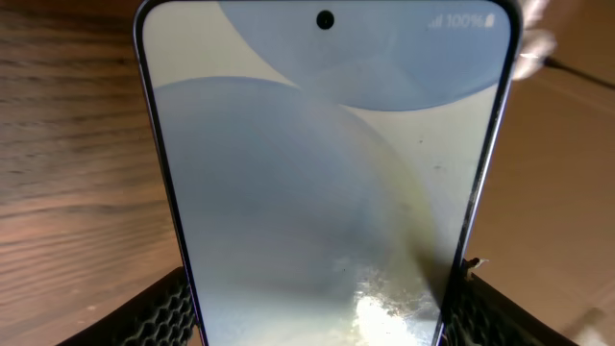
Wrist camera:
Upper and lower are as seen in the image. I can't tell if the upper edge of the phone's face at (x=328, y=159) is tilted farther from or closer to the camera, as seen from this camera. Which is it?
closer

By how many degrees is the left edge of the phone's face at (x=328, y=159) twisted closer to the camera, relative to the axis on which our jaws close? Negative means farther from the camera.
-1

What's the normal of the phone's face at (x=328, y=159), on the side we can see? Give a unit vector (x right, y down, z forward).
[-0.02, 0.41, -0.91]

